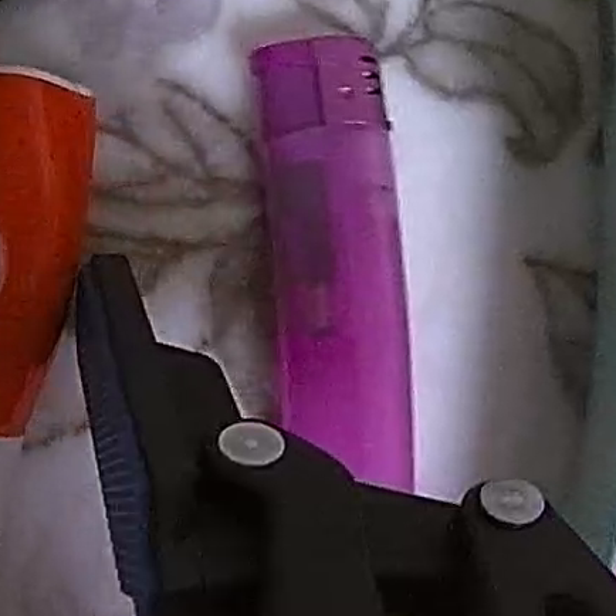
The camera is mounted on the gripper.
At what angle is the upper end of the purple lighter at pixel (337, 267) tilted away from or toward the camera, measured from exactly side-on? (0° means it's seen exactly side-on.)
toward by 1 degree
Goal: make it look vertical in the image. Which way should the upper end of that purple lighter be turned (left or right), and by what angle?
turn it right by 6 degrees
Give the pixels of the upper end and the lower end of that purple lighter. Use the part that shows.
(307, 37) and (351, 498)
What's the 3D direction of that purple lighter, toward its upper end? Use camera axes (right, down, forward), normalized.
(-0.11, -0.99, -0.05)
